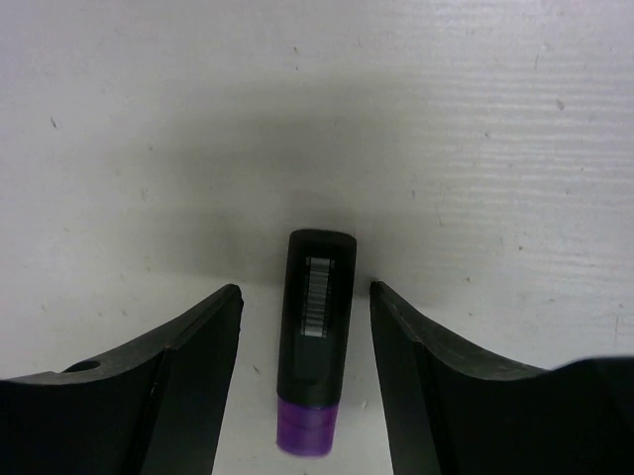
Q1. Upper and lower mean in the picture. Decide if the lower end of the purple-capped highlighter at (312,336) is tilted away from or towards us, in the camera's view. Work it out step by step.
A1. Ends: lower (302,456); upper (321,230)
Axis, upper to lower (right, down, forward): [-0.08, 0.96, 0.27]
Result: Away.

